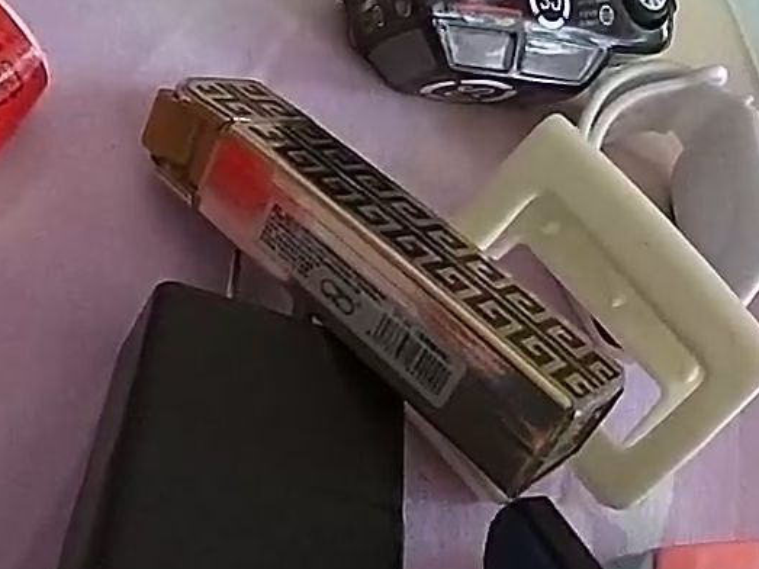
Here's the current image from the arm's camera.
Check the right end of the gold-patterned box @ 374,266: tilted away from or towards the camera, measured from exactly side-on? towards the camera
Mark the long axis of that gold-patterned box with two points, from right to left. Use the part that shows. 577,453 and 165,85
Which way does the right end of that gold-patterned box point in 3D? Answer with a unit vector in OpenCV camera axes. x=0.69, y=0.61, z=-0.39
